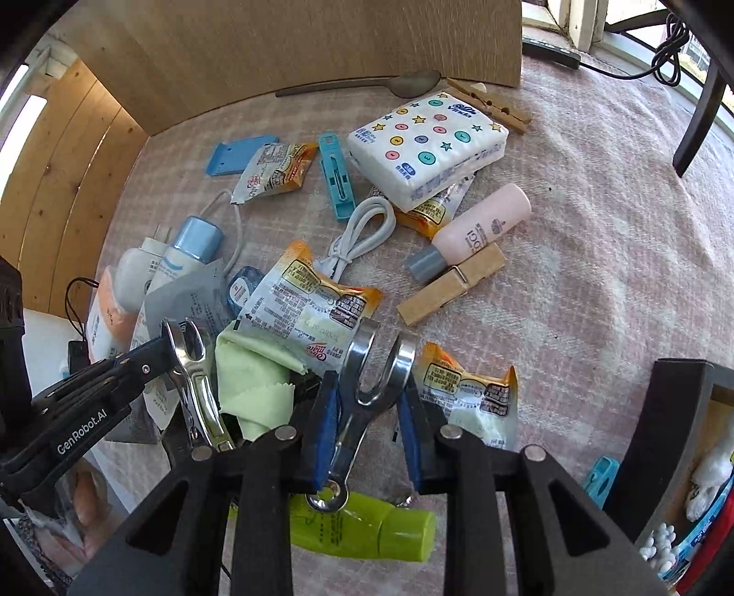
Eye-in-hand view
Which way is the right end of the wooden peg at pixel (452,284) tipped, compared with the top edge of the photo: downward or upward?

Up.

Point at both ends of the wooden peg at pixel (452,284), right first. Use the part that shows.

(501,250) and (401,318)

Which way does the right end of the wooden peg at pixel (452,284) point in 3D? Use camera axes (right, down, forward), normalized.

x=0.82, y=-0.55, z=-0.17

